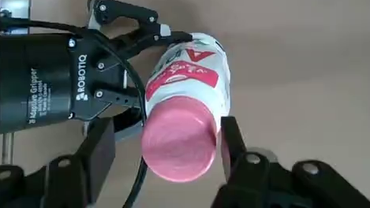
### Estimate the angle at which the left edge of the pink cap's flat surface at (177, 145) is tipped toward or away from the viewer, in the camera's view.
1 degree toward.

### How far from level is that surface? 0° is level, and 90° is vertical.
9 degrees.

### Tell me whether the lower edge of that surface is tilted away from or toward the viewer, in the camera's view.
Away.

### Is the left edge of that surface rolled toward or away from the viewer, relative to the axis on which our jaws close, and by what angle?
3 degrees toward.

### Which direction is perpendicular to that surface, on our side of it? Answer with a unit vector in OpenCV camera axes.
(0.04, 0.28, -0.96)

